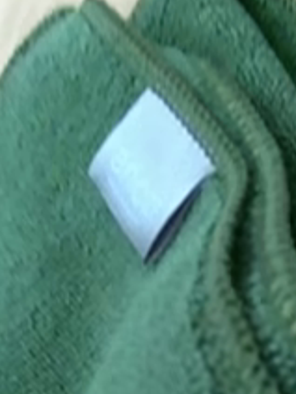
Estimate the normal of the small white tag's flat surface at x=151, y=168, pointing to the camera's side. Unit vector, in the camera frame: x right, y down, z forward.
x=-0.72, y=-0.21, z=-0.66
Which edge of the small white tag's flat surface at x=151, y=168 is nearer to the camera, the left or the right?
Right.
